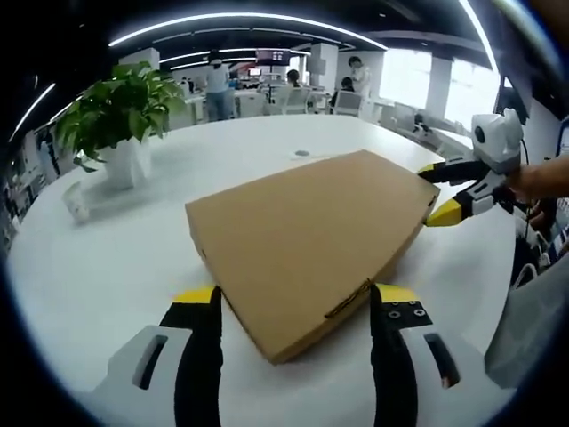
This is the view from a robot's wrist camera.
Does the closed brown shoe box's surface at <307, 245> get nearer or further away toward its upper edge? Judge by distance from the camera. further away
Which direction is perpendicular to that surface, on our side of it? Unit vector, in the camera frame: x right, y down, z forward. (0.03, -0.75, -0.66)
